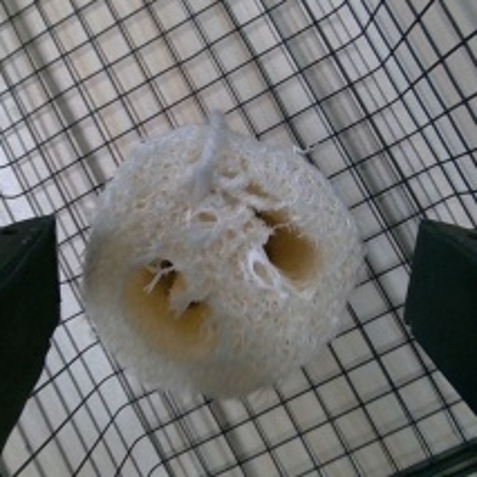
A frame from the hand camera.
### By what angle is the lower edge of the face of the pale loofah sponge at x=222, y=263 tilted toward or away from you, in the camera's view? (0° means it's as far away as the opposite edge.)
away by 21 degrees

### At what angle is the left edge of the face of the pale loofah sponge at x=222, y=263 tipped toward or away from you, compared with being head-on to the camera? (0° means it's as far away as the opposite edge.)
toward by 1 degree

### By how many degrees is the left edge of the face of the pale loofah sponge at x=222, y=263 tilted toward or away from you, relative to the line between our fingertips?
away by 3 degrees

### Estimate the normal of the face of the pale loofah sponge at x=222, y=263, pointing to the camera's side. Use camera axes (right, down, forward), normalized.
(0.05, 0.31, -0.95)

